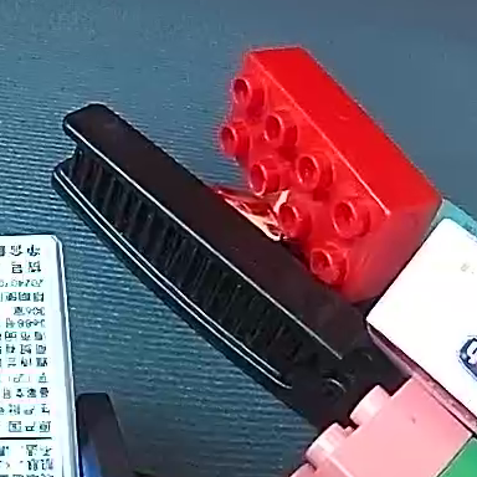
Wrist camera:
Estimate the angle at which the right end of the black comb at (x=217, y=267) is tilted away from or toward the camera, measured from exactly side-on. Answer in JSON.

{"direction": "toward", "degrees": 18}

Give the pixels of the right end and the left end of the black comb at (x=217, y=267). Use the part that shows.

(x=371, y=412) and (x=57, y=125)

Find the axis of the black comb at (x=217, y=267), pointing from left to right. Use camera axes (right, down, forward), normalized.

[0.73, 0.63, -0.29]

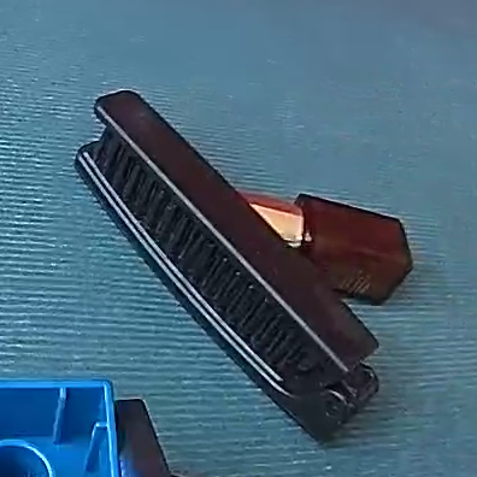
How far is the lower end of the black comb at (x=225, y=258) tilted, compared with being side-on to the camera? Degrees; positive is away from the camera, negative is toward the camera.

-13

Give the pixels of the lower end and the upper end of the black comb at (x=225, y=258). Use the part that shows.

(x=360, y=410) and (x=84, y=111)

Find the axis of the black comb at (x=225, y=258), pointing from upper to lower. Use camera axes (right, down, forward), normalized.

[0.68, 0.70, -0.22]

